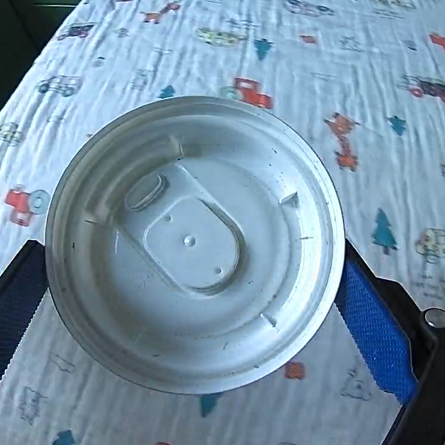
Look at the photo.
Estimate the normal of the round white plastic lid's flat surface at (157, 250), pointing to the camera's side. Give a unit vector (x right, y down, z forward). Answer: (-0.05, -0.15, -0.99)
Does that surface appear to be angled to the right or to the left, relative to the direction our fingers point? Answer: To the left.
